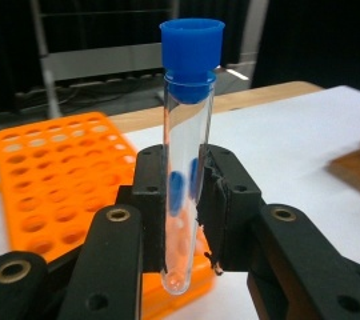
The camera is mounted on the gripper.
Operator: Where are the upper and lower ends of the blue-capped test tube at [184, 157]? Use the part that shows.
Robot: [192, 18] and [176, 294]
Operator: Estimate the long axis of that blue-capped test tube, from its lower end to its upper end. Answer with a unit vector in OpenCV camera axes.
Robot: x=0.04, y=-0.85, z=-0.53
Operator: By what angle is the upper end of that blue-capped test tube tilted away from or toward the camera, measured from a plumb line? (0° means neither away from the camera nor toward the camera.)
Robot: 3° away
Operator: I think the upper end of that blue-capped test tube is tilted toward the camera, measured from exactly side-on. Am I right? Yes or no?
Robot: yes
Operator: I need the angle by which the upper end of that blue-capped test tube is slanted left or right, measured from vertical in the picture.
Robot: 3° right
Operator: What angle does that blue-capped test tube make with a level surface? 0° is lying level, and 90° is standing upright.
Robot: 87°
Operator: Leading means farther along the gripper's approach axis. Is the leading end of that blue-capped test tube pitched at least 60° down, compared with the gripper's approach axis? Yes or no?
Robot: yes
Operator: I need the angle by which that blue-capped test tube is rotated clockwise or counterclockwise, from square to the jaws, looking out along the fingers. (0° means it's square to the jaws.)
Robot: 0°
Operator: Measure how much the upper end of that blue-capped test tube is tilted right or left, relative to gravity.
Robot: 2° left
